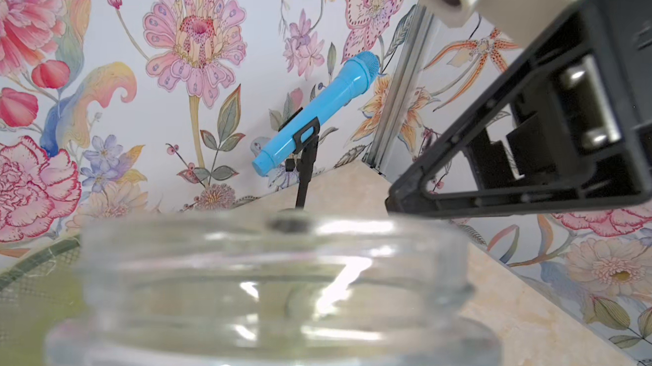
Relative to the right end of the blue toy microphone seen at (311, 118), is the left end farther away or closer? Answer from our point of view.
Closer.

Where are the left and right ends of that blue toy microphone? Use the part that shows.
(255, 170) and (376, 57)

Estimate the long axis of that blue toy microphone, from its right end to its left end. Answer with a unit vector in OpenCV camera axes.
(-0.68, 0.60, -0.42)

